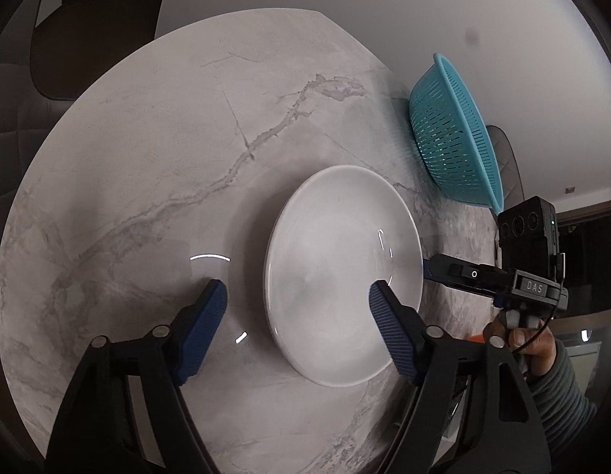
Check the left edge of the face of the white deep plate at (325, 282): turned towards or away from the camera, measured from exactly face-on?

Towards the camera

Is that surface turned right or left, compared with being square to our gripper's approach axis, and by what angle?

35 degrees right

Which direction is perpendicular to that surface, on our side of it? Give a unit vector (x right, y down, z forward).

[0.57, -0.09, -0.82]

